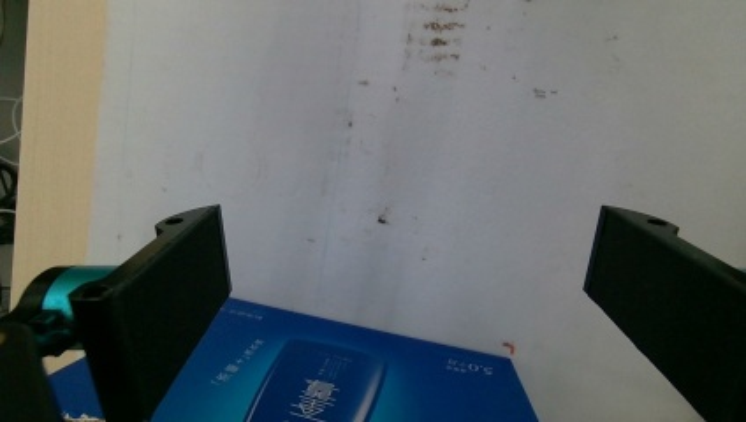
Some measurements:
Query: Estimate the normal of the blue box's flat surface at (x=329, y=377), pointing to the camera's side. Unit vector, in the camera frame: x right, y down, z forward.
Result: [0.18, -0.98, -0.11]
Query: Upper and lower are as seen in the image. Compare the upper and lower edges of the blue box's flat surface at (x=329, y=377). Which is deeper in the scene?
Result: The upper edge
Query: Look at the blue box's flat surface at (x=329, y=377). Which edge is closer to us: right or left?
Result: The left edge
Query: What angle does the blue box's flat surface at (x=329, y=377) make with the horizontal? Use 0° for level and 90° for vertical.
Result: 90°
